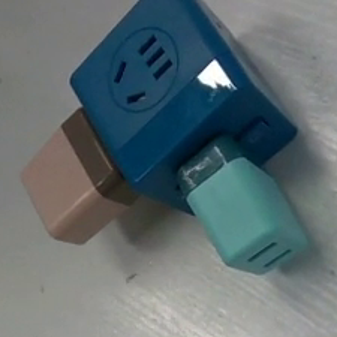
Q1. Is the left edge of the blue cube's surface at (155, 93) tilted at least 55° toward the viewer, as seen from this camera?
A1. no

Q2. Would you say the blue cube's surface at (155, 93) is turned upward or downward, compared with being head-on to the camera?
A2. up

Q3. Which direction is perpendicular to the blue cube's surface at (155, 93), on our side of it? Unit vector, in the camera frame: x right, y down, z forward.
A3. x=-0.48, y=-0.25, z=-0.84

